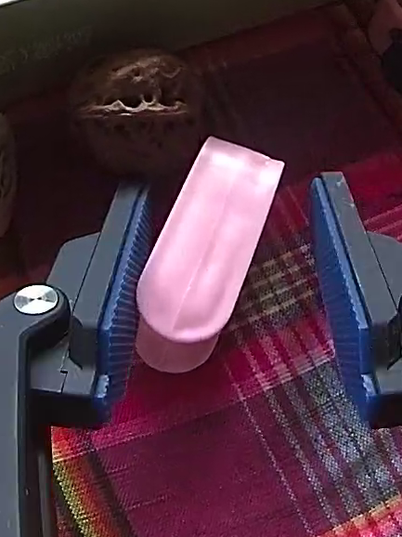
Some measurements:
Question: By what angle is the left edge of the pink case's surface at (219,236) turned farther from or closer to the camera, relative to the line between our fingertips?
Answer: closer by 8 degrees

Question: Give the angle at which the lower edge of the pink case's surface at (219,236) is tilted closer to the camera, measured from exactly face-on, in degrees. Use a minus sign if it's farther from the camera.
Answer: 26

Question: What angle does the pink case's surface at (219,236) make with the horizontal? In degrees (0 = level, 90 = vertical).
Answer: 7 degrees

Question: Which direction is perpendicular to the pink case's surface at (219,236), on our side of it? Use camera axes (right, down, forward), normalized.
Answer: x=0.10, y=-0.38, z=-0.92

